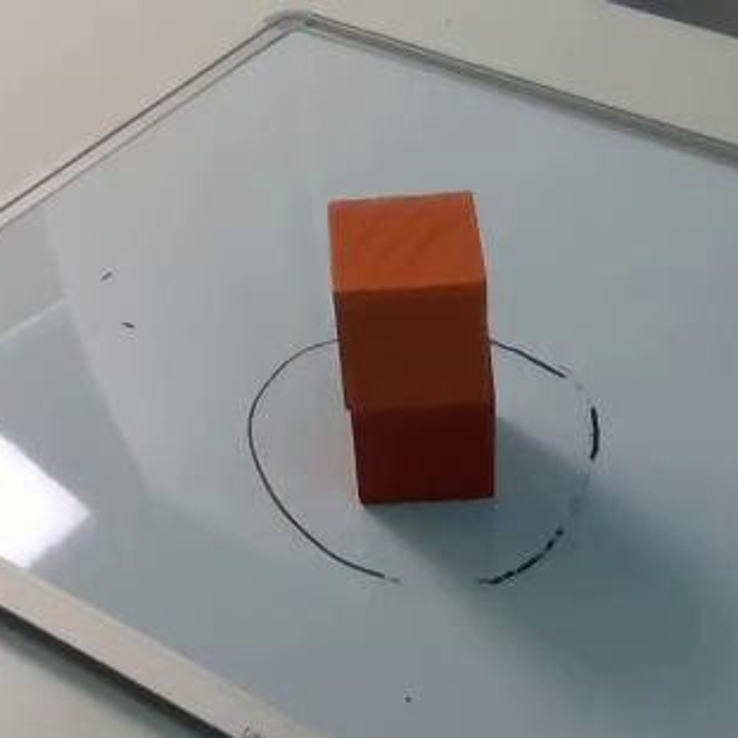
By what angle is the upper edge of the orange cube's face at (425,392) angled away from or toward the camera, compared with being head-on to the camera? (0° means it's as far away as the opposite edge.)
Toward the camera by 43 deg
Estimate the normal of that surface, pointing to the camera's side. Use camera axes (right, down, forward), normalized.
(0.02, 0.66, -0.75)
